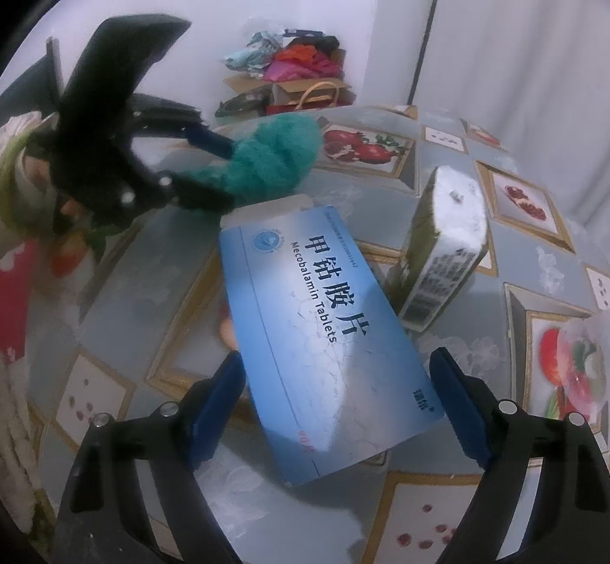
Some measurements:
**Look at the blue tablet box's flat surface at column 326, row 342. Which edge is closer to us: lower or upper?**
lower

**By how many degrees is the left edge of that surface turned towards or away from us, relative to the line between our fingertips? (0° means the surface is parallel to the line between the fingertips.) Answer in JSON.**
{"direction": "towards", "degrees": 5}

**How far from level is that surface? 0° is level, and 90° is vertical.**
1°

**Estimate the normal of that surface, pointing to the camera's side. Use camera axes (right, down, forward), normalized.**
(-0.03, -0.55, -0.83)

